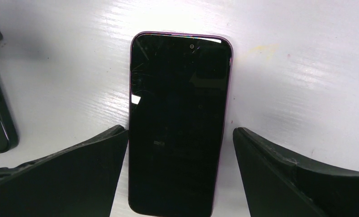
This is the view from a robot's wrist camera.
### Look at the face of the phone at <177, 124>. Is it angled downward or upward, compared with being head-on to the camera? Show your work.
Normal (right, down, forward): x=-0.09, y=0.21, z=-0.97
Result: down

